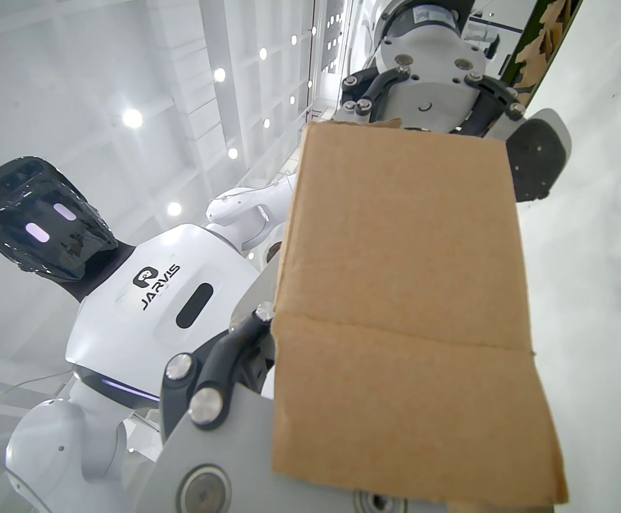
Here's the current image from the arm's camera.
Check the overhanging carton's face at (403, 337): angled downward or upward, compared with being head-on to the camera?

Up.

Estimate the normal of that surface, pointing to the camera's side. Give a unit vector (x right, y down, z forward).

[0.00, -0.45, -0.89]

